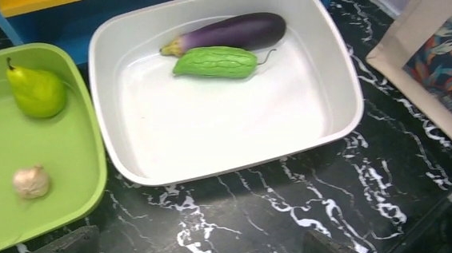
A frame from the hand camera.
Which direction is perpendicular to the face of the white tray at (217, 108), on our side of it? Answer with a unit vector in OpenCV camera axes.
x=0.05, y=-0.44, z=-0.90
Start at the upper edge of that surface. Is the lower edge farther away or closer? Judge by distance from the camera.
closer
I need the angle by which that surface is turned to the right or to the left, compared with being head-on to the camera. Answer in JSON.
{"direction": "right", "degrees": 2}
